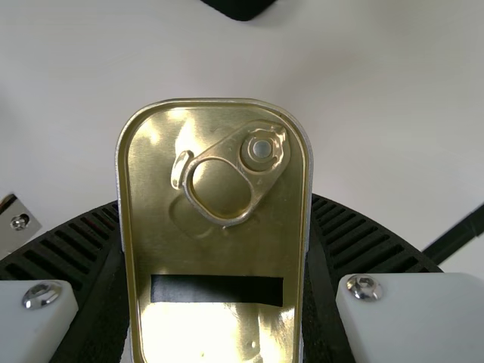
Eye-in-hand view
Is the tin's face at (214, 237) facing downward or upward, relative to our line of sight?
down
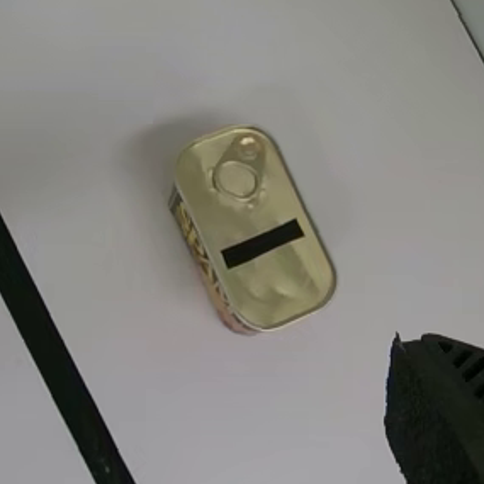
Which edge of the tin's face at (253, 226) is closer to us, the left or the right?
left
